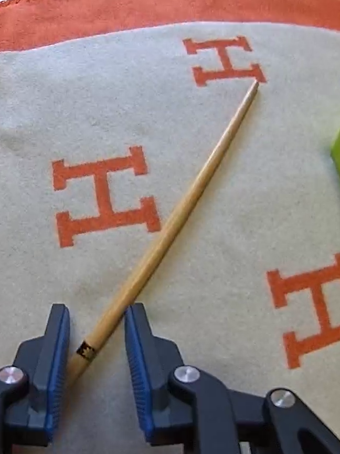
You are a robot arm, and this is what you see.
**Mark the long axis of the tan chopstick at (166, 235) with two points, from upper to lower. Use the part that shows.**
(258, 81) and (63, 382)

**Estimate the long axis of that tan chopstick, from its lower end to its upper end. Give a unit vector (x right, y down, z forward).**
x=0.52, y=-0.79, z=0.33

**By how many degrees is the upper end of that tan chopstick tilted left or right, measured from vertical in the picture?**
33° right.

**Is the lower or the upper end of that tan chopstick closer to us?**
Lower.

